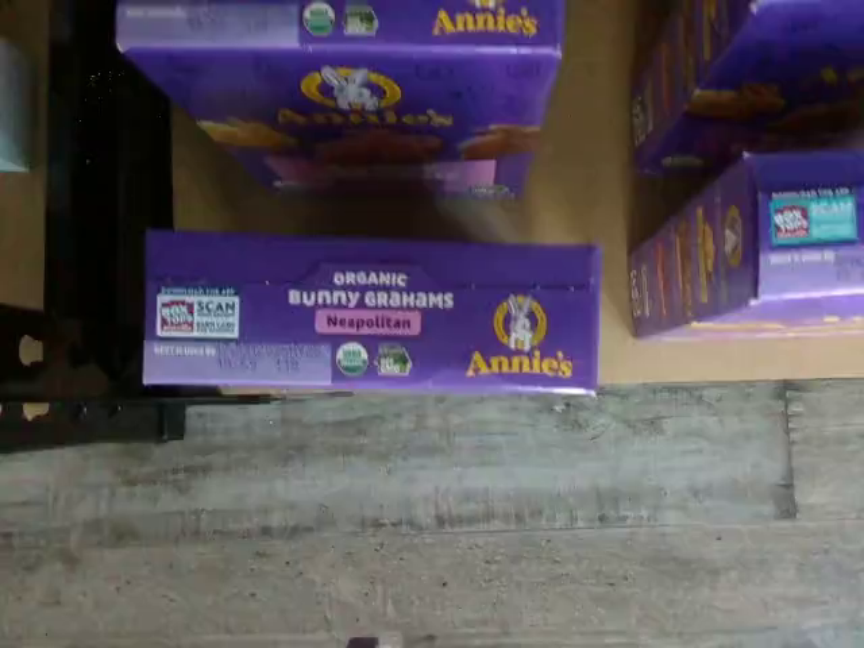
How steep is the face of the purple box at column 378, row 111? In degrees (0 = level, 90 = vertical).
89°
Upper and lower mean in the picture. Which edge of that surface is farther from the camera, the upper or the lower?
lower
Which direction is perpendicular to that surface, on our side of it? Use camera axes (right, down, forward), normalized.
x=-0.02, y=1.00, z=-0.09
